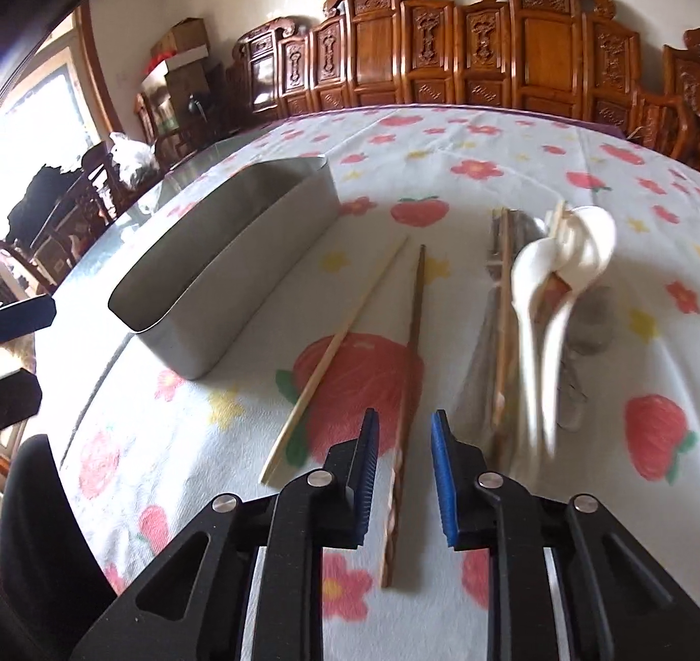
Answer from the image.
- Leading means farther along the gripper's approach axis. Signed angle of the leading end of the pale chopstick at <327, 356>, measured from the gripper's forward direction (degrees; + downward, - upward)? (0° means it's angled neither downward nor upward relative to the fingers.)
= -41
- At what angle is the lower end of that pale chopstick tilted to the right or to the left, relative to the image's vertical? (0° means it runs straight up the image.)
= To the left by 30 degrees.
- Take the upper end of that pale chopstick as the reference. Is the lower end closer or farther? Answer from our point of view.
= Closer.
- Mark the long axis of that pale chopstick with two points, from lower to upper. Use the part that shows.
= <260, 482> and <403, 234>
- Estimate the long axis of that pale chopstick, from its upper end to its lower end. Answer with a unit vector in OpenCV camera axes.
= (-0.44, 0.75, -0.49)
